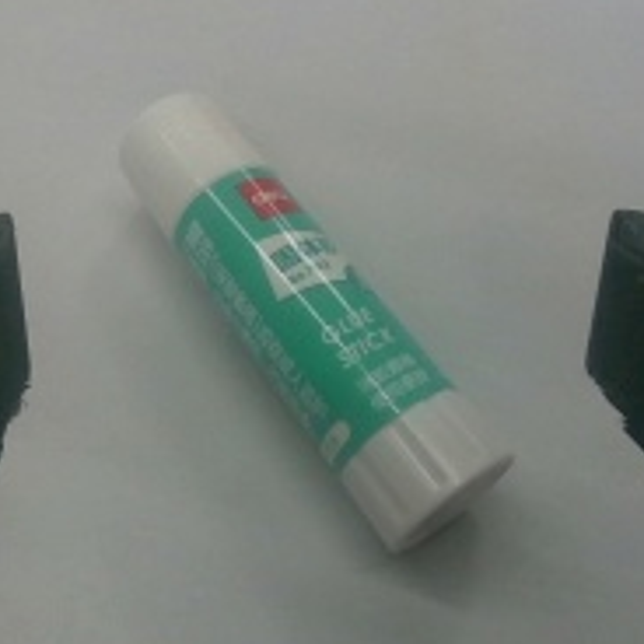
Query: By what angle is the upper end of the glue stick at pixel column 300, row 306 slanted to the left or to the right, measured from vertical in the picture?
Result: To the left by 38 degrees.
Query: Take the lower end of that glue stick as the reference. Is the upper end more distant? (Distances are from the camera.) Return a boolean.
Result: True
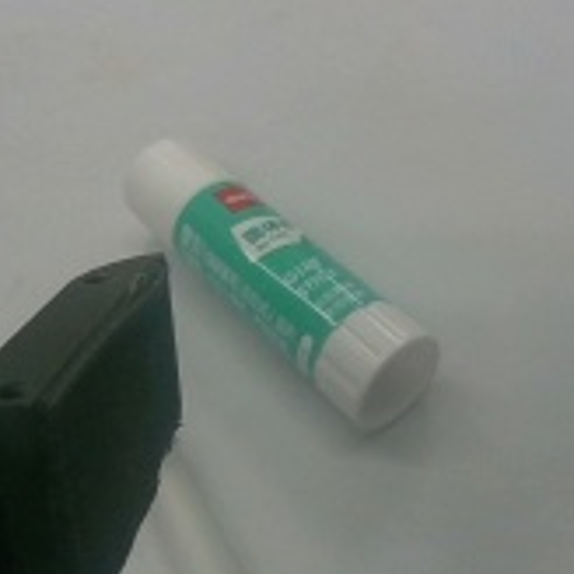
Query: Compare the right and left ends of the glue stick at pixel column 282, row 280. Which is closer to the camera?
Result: The right end.
